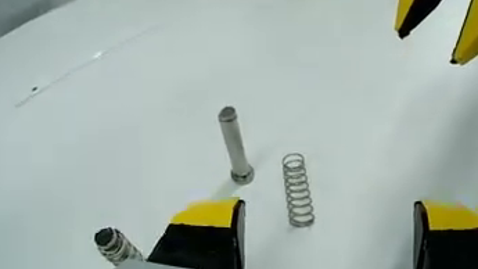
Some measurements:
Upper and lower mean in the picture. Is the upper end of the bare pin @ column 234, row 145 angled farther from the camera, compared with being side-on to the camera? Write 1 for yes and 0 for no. 0
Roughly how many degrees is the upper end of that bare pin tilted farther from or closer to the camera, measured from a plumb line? 1° closer to the camera
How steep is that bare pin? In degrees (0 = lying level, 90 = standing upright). 89°
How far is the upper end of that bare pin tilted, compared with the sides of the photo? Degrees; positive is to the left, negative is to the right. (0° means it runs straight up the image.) 14
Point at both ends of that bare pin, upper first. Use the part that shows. column 225, row 106 and column 245, row 184
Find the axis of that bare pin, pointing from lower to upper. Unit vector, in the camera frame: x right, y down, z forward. (-0.16, -0.72, -0.67)
